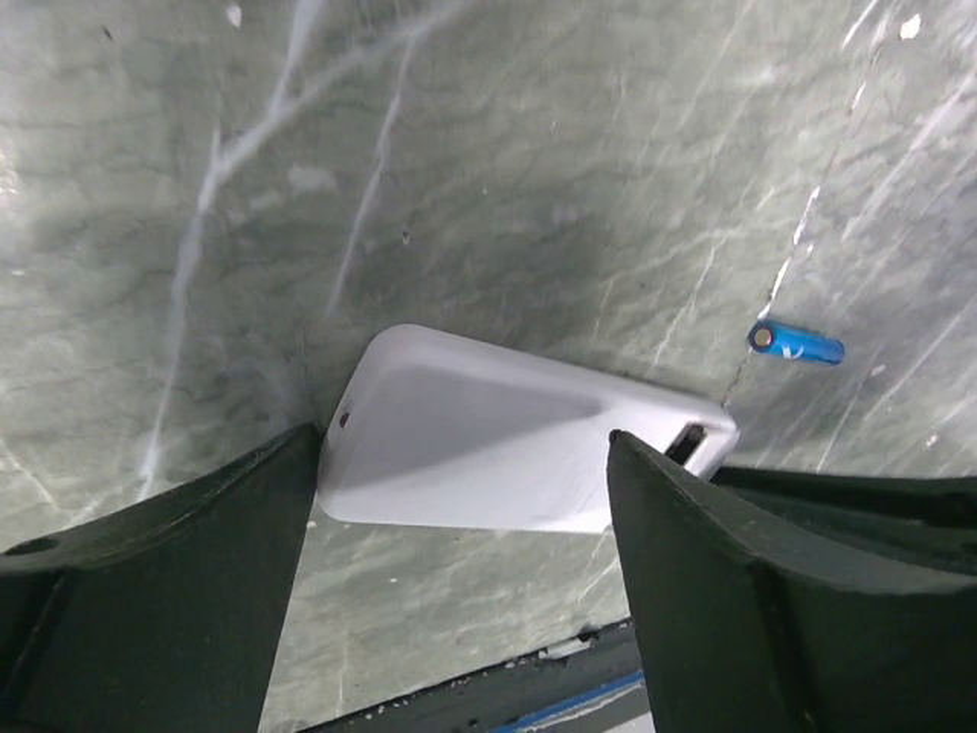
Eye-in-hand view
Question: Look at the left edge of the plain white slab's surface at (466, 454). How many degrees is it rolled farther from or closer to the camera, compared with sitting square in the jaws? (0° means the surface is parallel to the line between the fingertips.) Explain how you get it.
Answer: Normal (right, down, forward): (0.35, 0.56, -0.75)
Line between the fingertips: (1.00, 0.01, 0.00)
Result: closer to the camera by 21°

